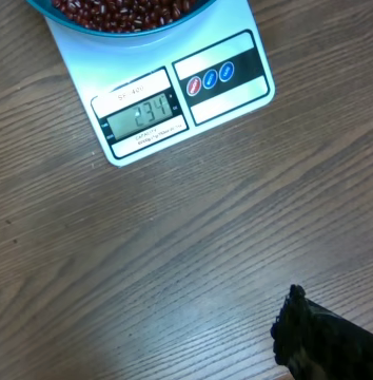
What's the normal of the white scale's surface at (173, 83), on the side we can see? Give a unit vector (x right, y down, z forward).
[0.17, 0.22, -0.96]
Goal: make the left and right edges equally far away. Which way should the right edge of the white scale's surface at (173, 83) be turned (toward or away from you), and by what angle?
Turn it 8° toward me
